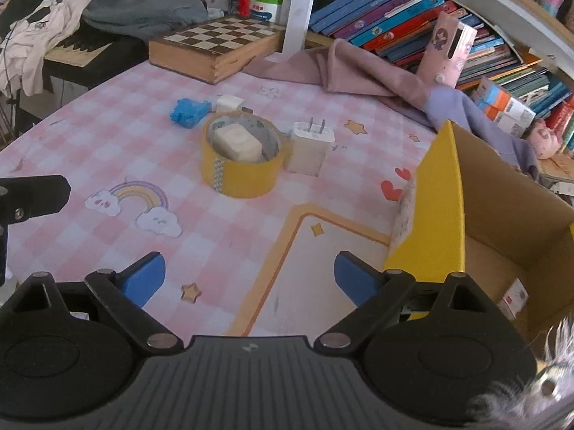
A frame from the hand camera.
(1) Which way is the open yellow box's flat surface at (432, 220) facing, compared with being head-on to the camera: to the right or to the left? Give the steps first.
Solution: Normal (right, down, forward): [-0.89, -0.45, 0.08]
Result: To the left.
